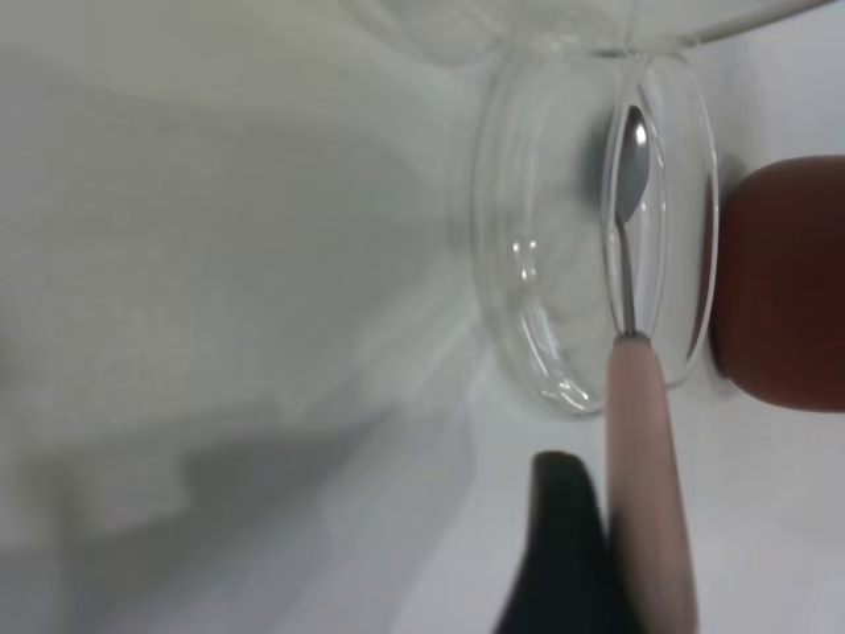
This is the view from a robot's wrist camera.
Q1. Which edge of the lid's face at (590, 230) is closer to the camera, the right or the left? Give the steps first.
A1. Normal (right, down, forward): (0.81, 0.04, -0.59)
Result: Left

